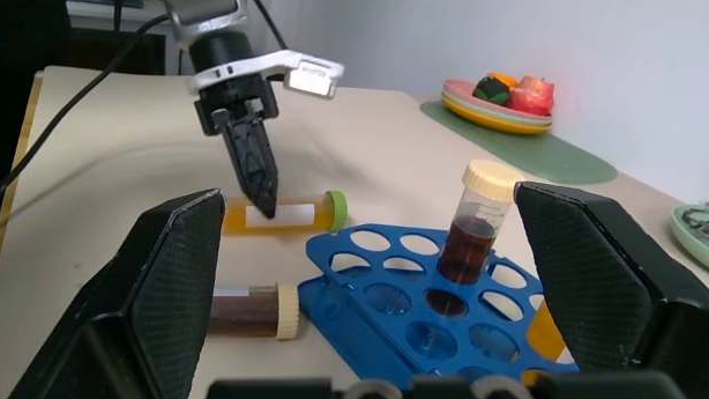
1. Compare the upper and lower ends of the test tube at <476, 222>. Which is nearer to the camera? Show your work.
Ends: upper <497, 162>; lower <454, 282>
Axis, lower to upper (right, down, forward): x=0.17, y=-0.85, z=-0.49
Result: Upper
